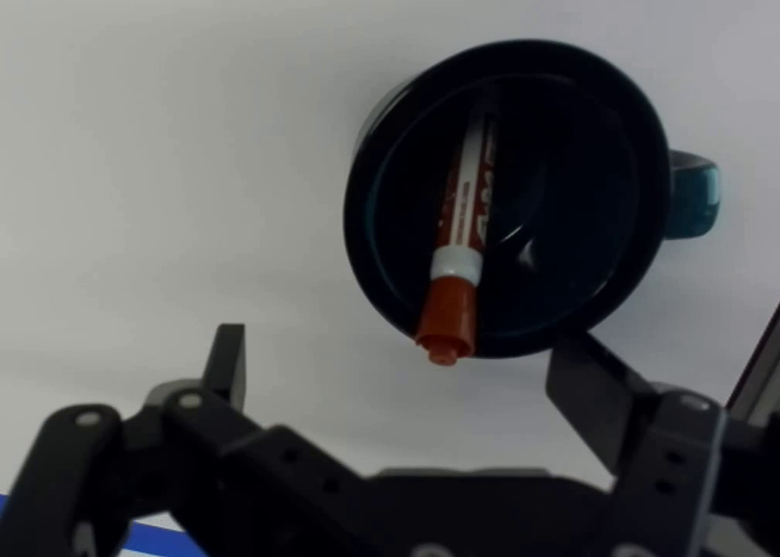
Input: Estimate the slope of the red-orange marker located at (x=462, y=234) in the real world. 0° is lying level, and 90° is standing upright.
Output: 44 degrees
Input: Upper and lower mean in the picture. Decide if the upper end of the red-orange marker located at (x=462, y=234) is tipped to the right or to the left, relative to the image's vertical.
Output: to the right
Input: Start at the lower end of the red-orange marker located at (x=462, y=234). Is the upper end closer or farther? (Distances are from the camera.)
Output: farther
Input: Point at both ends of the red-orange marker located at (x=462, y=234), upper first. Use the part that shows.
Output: (x=485, y=96) and (x=440, y=364)
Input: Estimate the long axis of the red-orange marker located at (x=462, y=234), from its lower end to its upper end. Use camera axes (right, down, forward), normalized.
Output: x=0.19, y=-0.88, z=0.43
